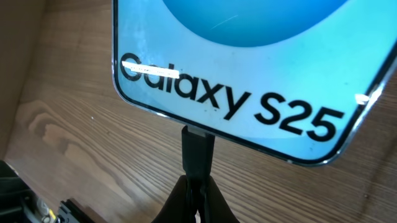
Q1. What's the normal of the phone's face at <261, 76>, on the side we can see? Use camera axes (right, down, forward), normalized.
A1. (-0.38, 0.27, -0.88)

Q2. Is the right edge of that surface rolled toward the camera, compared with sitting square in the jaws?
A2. Yes

